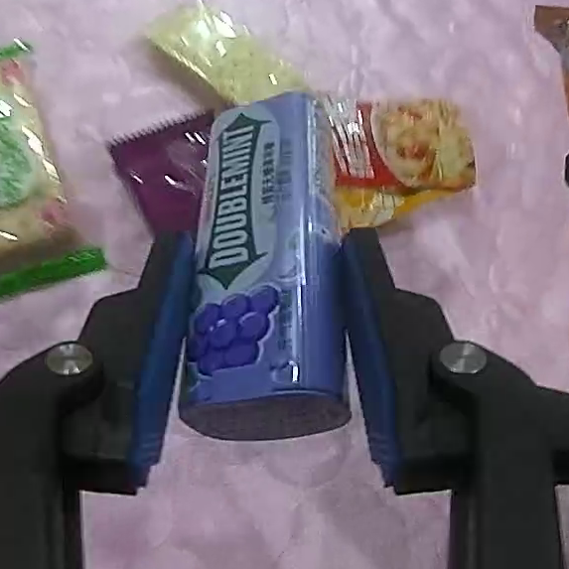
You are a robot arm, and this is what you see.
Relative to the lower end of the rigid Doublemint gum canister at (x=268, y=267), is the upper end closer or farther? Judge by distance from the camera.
Farther
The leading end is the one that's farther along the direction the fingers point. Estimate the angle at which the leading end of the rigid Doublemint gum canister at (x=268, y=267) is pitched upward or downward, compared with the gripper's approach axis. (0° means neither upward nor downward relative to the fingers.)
25 degrees upward
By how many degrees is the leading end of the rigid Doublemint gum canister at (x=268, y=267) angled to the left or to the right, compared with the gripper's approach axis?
2 degrees to the right
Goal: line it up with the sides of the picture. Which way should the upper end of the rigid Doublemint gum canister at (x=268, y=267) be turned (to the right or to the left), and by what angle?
Turn it 1 degree to the left
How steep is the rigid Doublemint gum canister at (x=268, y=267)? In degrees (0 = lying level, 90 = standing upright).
9 degrees
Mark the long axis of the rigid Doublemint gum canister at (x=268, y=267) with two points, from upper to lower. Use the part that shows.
(x=271, y=92) and (x=266, y=441)
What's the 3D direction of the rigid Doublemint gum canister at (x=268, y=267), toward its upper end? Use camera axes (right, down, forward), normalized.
x=0.00, y=-0.86, z=0.52
